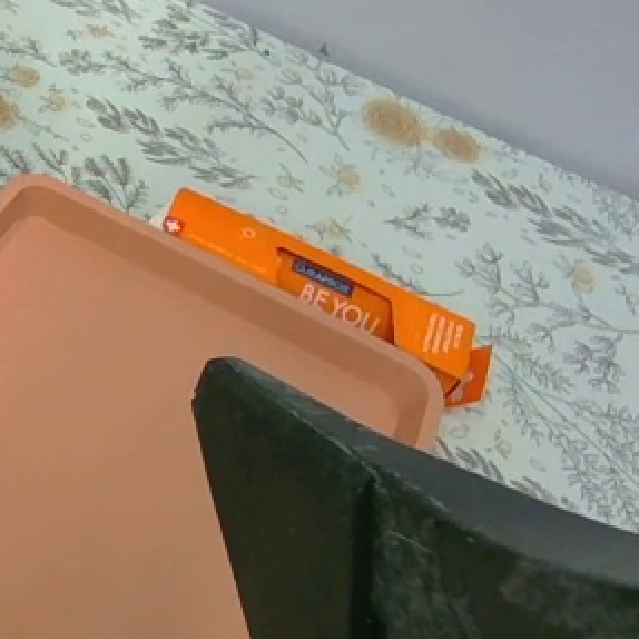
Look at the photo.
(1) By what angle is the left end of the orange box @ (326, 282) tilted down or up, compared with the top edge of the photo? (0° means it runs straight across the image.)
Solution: up by 26 degrees
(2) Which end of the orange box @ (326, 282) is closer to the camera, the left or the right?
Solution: left
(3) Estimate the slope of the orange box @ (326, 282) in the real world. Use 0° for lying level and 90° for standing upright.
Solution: 2 degrees
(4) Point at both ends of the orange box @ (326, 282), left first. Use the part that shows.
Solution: (171, 205) and (499, 368)
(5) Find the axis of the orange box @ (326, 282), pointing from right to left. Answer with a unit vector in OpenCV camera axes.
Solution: x=-0.86, y=-0.46, z=-0.21
